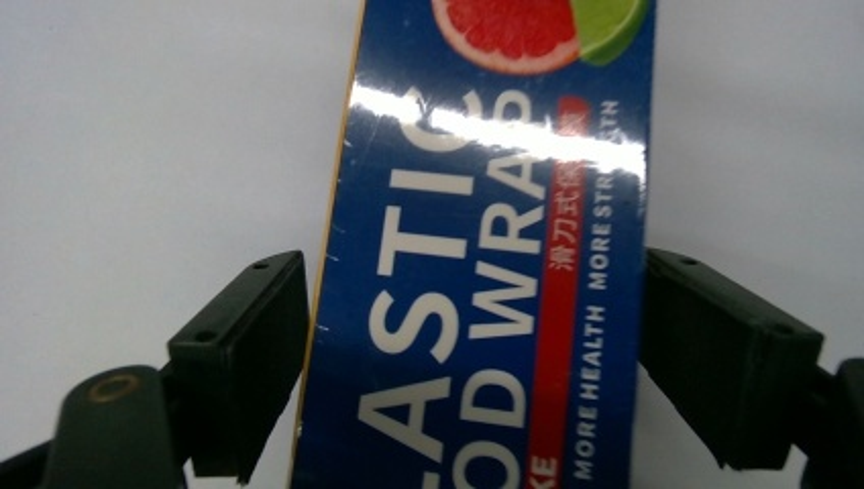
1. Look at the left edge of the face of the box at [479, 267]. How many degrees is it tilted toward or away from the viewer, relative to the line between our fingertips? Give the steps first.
Normal (right, down, forward): x=-0.10, y=-0.12, z=-0.99
Line between the fingertips: x=1.00, y=0.01, z=0.01
Result: away by 6°
